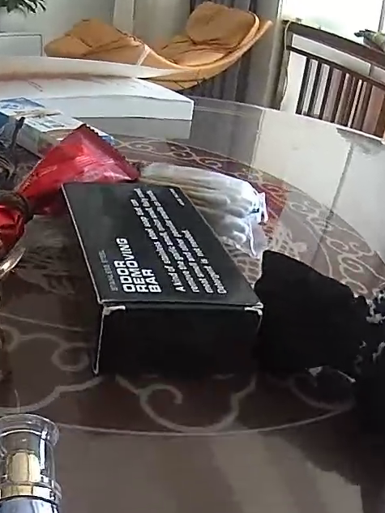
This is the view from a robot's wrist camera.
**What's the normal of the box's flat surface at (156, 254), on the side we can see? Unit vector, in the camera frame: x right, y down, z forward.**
x=0.22, y=-0.83, z=-0.51

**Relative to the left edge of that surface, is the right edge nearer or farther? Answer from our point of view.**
Farther

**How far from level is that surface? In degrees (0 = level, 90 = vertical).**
2 degrees

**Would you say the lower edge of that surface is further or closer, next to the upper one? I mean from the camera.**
Closer

